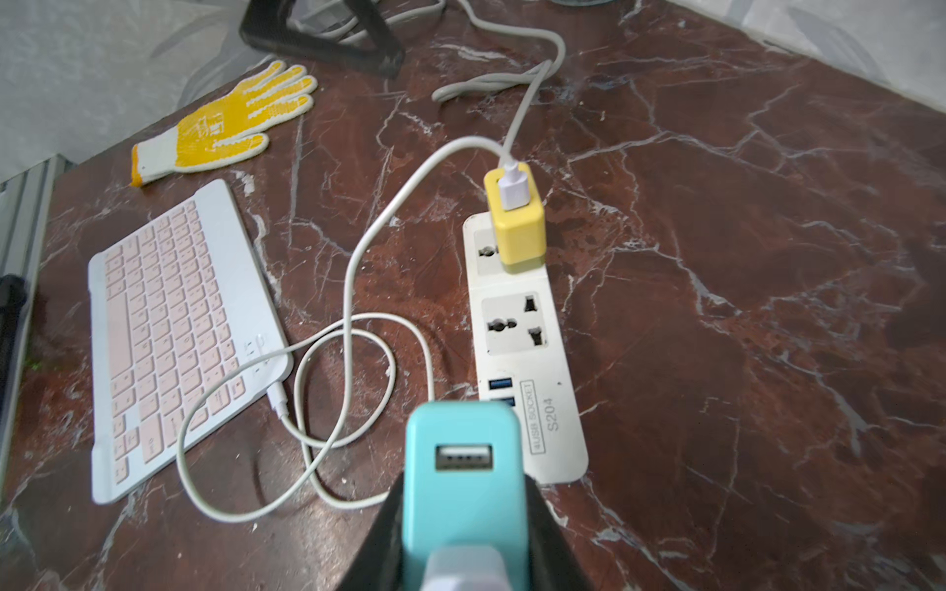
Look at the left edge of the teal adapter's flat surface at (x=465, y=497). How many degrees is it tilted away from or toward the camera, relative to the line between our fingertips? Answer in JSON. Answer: {"direction": "toward", "degrees": 1}
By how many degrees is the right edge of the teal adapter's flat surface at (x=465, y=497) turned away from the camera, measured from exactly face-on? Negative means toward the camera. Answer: 1
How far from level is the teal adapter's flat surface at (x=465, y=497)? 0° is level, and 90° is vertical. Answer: 12 degrees
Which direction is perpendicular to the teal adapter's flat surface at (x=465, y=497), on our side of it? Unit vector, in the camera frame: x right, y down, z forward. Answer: x=0.04, y=-0.40, z=-0.92
